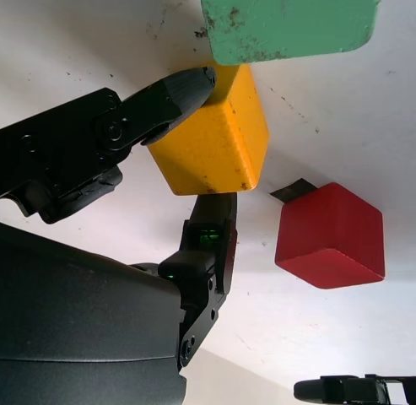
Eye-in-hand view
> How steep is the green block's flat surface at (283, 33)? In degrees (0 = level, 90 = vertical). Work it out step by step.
Normal (right, down, forward): x=-0.24, y=0.81, z=-0.54
Up: x=-0.23, y=0.80, z=-0.55
Result: 1 deg
